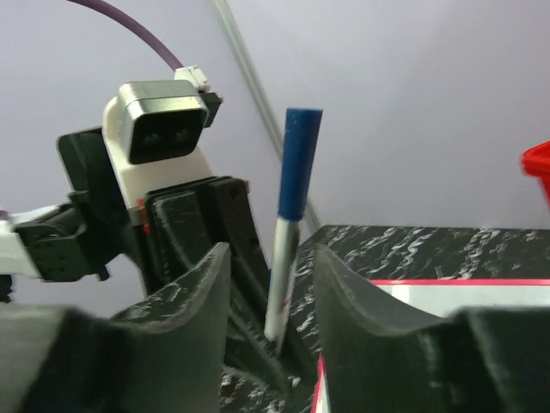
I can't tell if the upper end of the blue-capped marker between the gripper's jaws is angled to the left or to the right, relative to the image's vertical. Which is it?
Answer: To the right
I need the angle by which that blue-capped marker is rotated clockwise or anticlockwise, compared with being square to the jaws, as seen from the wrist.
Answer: Clockwise by 7 degrees
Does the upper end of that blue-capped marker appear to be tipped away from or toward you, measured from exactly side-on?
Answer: Toward me
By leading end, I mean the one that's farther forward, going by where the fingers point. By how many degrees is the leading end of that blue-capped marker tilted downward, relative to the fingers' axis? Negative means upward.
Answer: -71
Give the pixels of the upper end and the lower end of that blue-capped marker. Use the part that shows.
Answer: [305, 108] and [271, 349]
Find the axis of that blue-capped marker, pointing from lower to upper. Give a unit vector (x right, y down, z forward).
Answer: [0.10, -0.86, -0.51]
